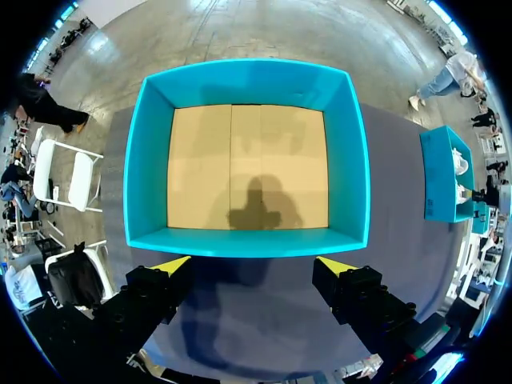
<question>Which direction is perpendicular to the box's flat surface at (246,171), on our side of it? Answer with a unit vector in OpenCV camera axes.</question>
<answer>(0.02, -0.03, -1.00)</answer>
